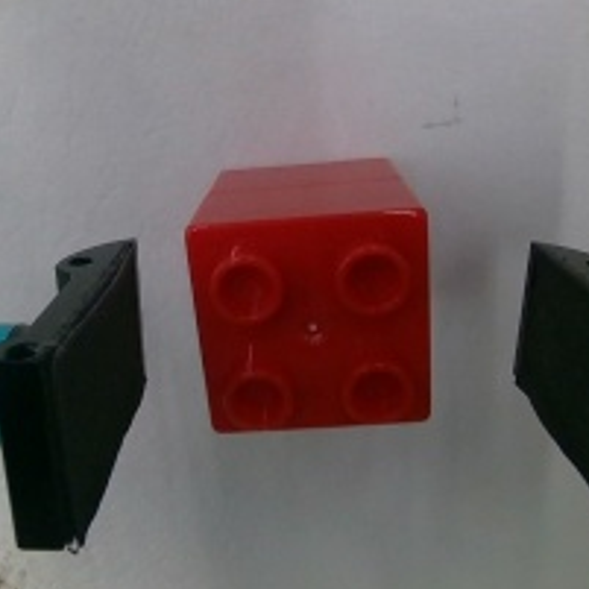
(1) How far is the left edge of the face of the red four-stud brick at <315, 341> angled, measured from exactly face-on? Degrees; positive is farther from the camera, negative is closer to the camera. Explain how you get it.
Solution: Normal (right, down, forward): x=0.01, y=0.32, z=-0.95
Result: -3
